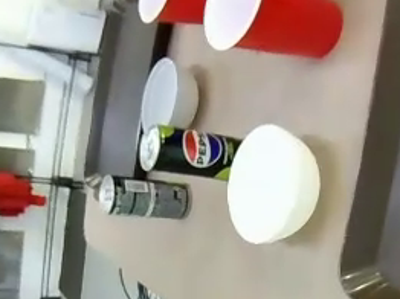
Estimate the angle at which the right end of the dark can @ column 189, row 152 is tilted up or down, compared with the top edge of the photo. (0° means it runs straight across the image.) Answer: down by 9°
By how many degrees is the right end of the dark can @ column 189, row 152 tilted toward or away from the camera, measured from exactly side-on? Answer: away by 21°
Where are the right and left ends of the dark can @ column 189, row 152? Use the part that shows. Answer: column 237, row 161 and column 140, row 145
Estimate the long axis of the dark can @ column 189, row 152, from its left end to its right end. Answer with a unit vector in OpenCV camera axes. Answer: x=0.91, y=0.16, z=0.38
